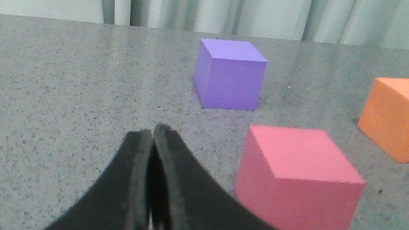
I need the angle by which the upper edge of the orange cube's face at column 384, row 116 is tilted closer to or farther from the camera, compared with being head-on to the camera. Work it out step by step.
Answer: Normal (right, down, forward): [-0.95, 0.01, -0.30]
Result: 3 degrees closer
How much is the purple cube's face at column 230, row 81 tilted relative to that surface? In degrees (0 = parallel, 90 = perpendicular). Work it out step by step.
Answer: Normal (right, down, forward): [0.19, 0.52, -0.83]
Other normal: [-0.95, 0.01, -0.30]
Result: 86 degrees
